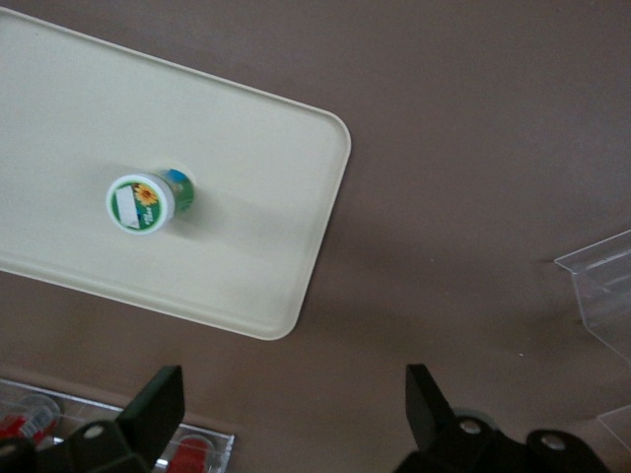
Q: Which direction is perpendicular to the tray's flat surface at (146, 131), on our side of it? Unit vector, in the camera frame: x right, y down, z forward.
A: x=0.00, y=0.26, z=-0.97
